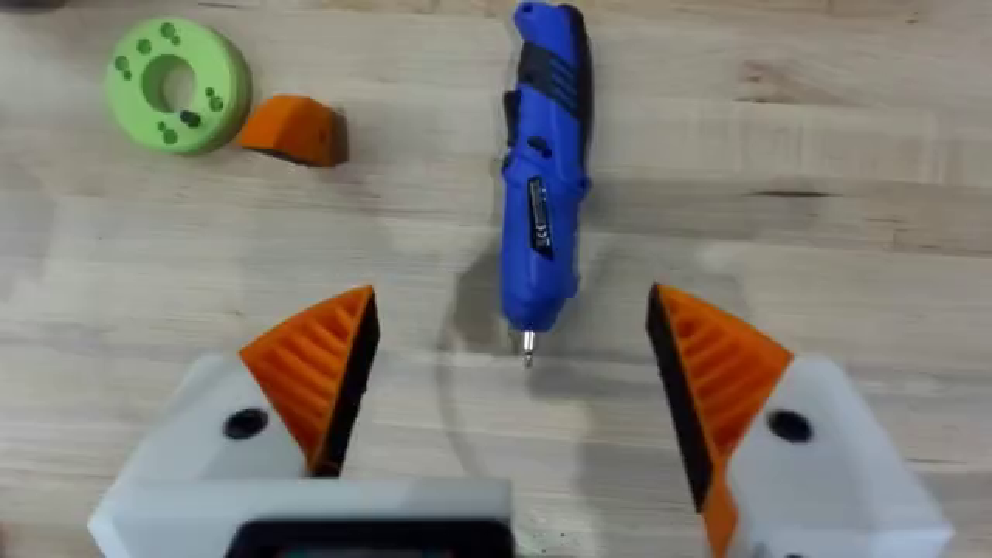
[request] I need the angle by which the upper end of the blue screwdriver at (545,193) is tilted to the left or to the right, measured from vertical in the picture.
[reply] 4 degrees right
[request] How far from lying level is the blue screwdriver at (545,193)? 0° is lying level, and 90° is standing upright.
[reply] 3 degrees
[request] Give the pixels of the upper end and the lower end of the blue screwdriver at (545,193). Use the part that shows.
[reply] (560,2) and (532,366)
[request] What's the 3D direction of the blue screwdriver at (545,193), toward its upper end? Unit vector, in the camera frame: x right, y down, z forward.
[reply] x=0.08, y=-1.00, z=-0.03
